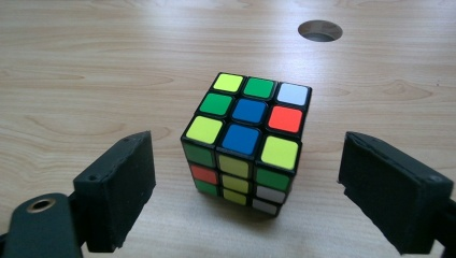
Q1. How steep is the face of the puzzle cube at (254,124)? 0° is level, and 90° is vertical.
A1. 3°.

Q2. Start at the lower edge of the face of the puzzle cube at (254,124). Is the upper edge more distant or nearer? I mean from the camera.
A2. More distant.

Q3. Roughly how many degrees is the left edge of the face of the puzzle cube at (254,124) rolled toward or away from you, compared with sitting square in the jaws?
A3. Away by 5°.

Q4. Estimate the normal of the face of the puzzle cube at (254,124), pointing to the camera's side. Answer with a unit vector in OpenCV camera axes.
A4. x=-0.08, y=-0.58, z=-0.81

